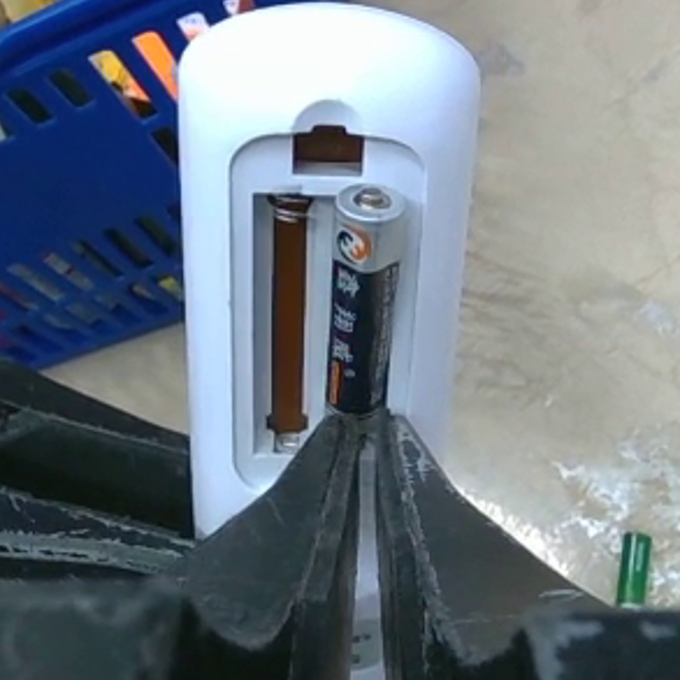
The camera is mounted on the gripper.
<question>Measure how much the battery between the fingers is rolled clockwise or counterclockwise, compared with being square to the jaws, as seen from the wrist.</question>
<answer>clockwise by 5°</answer>
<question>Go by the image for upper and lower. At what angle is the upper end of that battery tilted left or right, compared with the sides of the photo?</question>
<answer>right by 5°</answer>
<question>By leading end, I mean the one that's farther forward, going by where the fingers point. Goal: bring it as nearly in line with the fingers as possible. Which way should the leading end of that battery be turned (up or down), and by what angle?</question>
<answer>turn it down by 68°</answer>
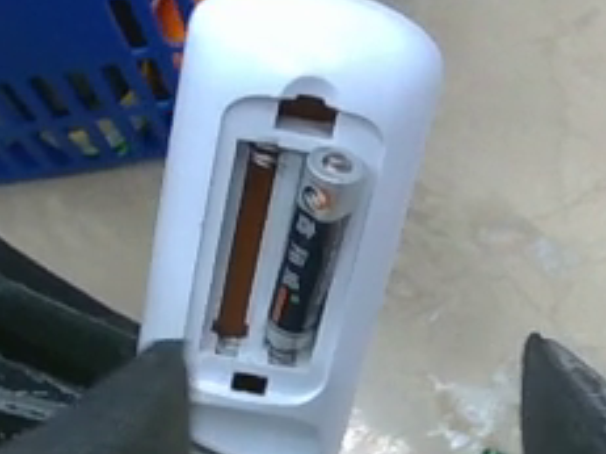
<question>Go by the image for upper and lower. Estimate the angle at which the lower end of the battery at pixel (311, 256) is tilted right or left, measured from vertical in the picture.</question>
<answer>left by 16°</answer>
